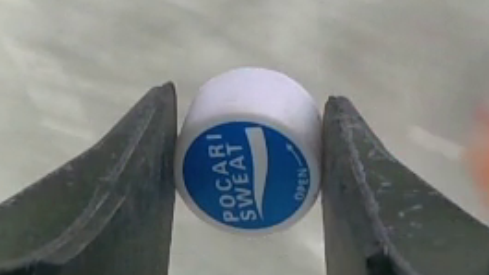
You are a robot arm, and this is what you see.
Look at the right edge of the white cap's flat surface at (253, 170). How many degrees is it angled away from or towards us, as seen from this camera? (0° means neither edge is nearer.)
towards by 5 deg

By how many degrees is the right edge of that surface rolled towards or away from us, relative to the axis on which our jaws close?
towards by 2 deg

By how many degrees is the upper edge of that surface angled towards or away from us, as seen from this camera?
towards by 29 deg

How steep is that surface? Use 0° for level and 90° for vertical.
32 deg

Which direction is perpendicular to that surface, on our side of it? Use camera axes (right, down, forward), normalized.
[-0.09, 0.45, -0.89]

